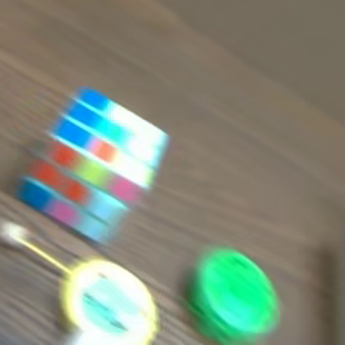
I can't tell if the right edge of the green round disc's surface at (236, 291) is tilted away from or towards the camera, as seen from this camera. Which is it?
Away.
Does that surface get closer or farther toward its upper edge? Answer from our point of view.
Farther.
